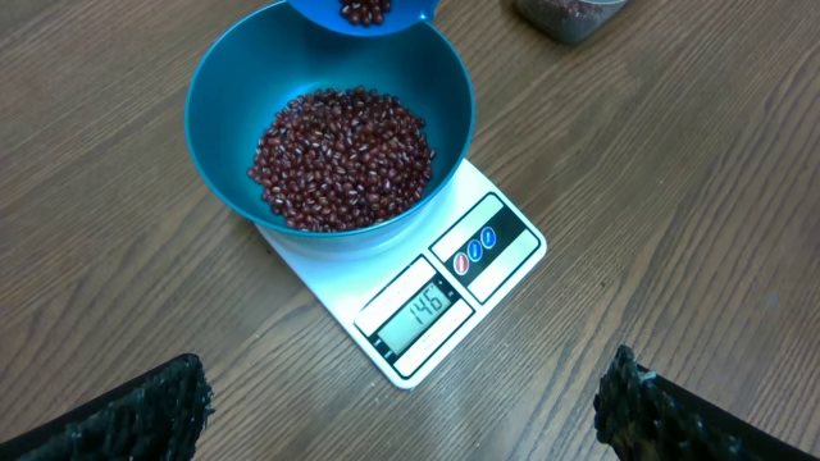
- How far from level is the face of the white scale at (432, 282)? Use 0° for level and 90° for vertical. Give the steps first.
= Normal (right, down, forward): x=0.08, y=-0.28, z=-0.96
Up: x=0.04, y=-0.34, z=-0.94
Result: 5 degrees
